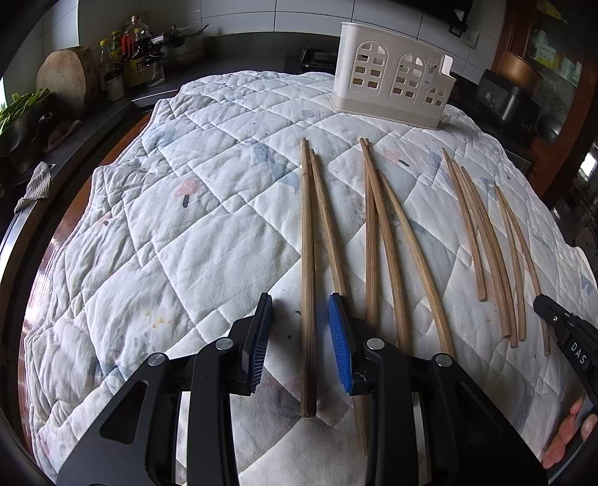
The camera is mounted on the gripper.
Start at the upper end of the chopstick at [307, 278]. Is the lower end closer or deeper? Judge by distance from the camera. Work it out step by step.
Ends: lower [309, 417]; upper [304, 138]
Axis, upper to lower (right, down, forward): x=-0.01, y=0.81, z=-0.59
Result: closer
